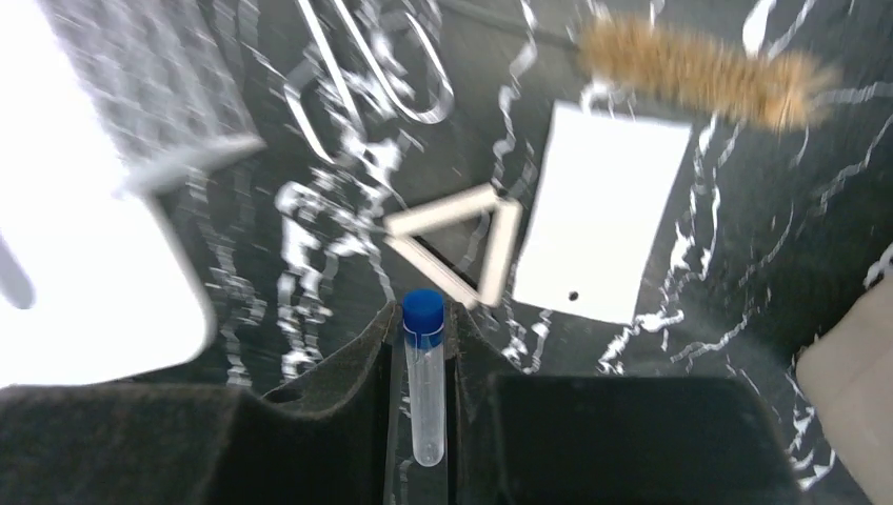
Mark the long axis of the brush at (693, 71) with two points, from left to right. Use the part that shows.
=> (579, 37) and (827, 112)
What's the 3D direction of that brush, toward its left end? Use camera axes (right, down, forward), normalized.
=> x=-0.87, y=-0.41, z=0.27
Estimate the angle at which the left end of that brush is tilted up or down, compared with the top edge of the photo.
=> 17 degrees up
